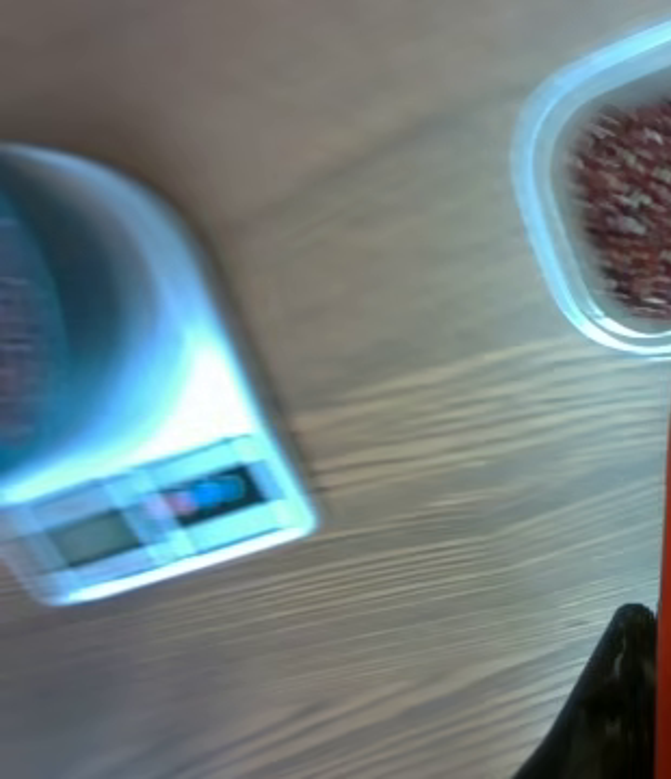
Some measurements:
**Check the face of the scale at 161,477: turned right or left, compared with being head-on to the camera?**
left

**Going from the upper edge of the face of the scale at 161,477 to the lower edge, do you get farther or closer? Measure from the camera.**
farther

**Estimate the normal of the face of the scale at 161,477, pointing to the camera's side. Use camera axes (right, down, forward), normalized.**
[-0.45, 0.30, -0.84]

